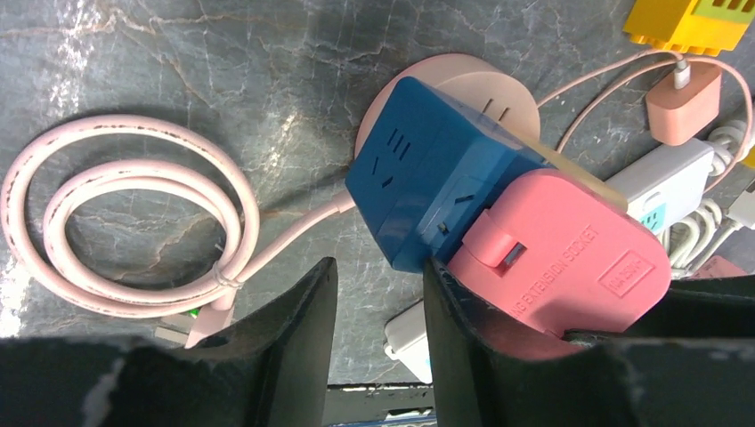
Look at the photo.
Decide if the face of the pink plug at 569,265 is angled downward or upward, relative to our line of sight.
Downward
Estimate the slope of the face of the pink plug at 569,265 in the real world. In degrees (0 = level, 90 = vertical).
33°
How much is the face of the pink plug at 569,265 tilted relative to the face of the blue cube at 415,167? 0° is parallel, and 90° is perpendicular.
54°
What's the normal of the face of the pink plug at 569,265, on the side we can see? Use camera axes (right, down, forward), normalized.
[-0.09, 0.31, -0.95]
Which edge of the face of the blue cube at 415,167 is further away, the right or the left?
The left edge
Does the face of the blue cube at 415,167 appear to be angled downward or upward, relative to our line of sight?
Upward
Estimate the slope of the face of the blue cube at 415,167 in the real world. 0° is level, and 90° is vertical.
87°
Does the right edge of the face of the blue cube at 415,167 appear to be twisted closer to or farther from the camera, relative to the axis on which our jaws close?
Closer to the camera
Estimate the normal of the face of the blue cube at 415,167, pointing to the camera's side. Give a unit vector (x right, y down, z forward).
[-0.75, -0.23, -0.63]
